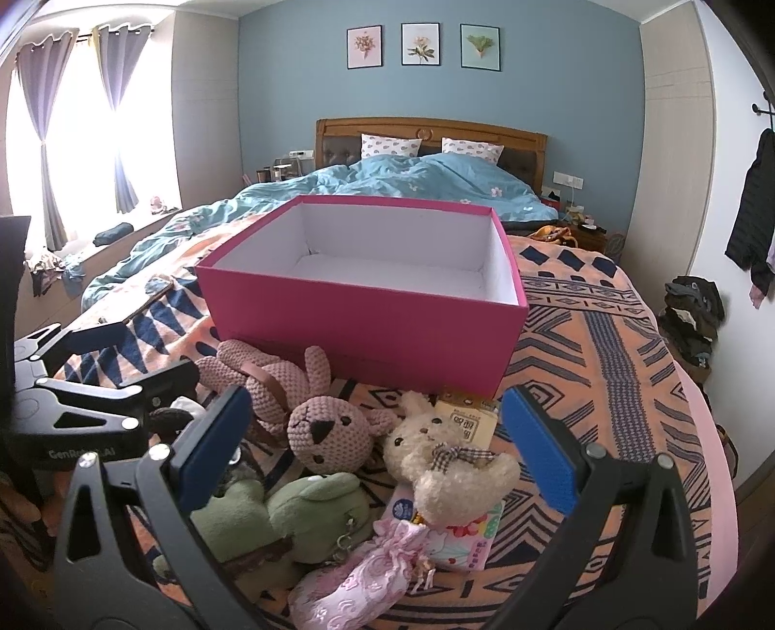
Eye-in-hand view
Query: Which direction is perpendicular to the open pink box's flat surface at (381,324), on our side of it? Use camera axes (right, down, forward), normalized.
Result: x=-0.21, y=0.59, z=-0.78
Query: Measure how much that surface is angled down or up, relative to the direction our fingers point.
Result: 21 degrees down
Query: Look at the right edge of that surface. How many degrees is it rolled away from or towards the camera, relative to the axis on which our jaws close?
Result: 14 degrees towards
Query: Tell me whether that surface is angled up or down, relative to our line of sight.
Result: down
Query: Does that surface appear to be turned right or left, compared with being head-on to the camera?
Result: left
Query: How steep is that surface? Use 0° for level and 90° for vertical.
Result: 89 degrees
